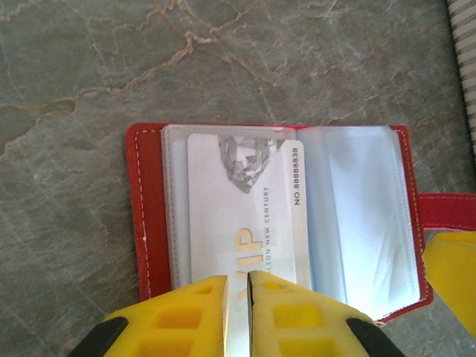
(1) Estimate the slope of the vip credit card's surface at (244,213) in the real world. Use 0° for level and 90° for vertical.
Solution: 1°
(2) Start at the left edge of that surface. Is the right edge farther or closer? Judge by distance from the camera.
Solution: Farther
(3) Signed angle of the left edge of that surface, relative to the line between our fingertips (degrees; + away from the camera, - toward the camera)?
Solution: -28
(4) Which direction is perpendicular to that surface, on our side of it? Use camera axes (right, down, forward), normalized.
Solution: [0.45, -0.08, -0.89]
